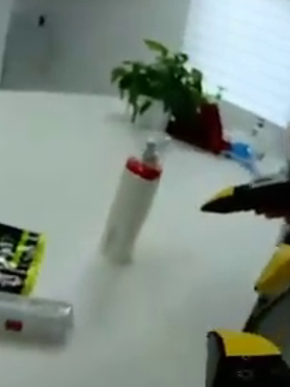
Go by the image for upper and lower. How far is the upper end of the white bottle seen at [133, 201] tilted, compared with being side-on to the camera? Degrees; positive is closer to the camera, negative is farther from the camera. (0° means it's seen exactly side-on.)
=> 24
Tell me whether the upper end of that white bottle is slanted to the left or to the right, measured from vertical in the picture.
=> to the right
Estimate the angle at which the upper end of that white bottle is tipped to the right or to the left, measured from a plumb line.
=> 1 deg to the left
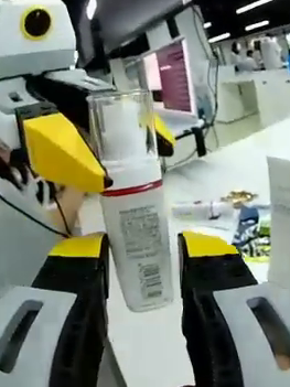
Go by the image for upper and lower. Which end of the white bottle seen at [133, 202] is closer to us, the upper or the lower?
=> the upper end
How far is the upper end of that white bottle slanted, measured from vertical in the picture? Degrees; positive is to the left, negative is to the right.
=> 8
